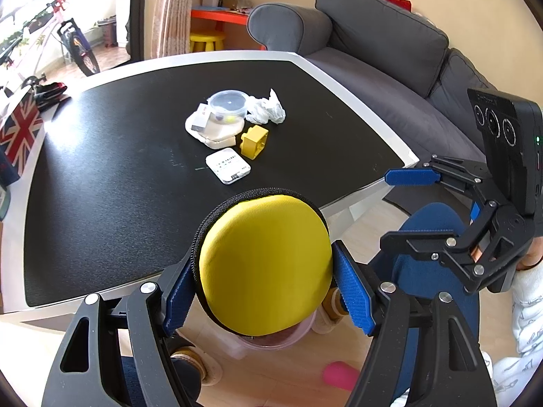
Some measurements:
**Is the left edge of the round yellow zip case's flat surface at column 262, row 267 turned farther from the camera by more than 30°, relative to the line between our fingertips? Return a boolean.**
False

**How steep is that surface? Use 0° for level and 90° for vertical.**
34°

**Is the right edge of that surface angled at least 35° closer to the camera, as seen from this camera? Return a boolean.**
False

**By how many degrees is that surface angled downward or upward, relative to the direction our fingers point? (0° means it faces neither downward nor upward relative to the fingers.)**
17° up

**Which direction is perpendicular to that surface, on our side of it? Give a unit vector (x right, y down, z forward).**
[0.39, 0.02, -0.92]

